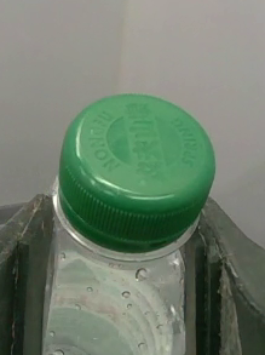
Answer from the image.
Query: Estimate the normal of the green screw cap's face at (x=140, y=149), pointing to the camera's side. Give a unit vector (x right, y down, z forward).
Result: (0.12, -0.59, -0.80)
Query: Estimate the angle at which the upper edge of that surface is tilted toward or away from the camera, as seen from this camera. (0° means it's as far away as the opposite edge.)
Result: 40° away.
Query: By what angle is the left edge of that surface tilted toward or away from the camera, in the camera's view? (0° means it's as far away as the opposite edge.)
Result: 10° toward.
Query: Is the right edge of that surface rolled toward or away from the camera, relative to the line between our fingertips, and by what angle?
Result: 7° away.
